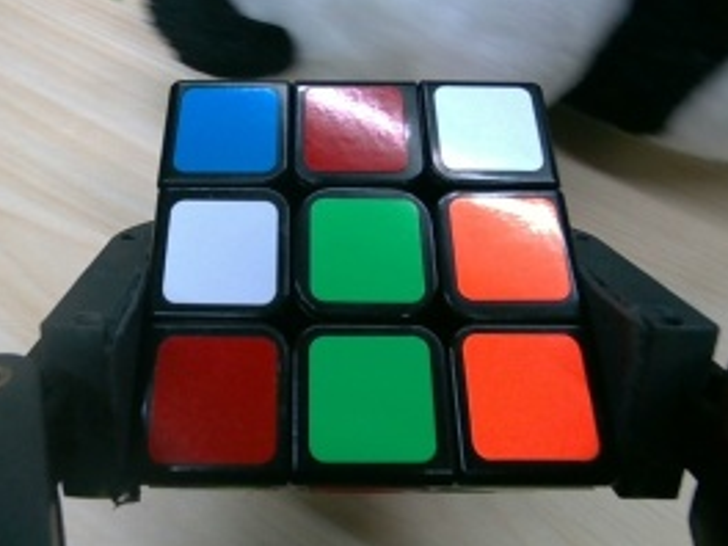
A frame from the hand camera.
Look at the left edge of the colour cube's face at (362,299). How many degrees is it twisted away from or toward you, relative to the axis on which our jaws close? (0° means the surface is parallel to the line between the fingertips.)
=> 0 degrees.
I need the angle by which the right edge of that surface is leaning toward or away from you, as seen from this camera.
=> Away from me by 7 degrees.
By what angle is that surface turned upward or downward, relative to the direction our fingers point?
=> Upward by 42 degrees.
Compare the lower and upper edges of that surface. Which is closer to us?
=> The lower edge.
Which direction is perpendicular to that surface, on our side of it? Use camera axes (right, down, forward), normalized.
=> x=0.11, y=-0.33, z=-0.94
